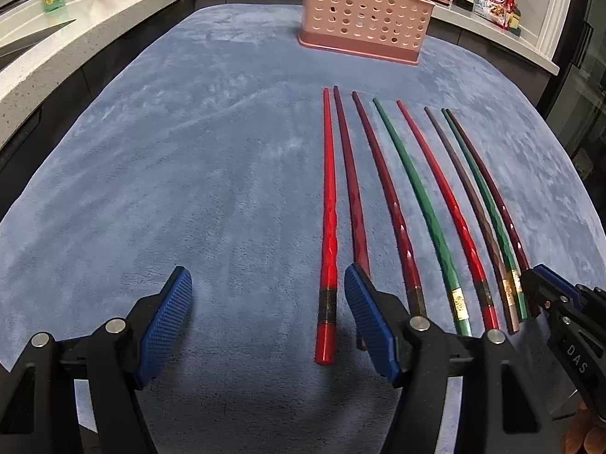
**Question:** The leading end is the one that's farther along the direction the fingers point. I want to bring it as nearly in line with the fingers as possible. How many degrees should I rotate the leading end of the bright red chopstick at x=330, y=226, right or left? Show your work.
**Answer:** Ends: upper x=325, y=87; lower x=323, y=364
Axis, lower to upper (right, down, forward): (0.06, -0.84, 0.54)
Fingers: (-0.13, -0.38, 0.92)
Result: turn it 10° left

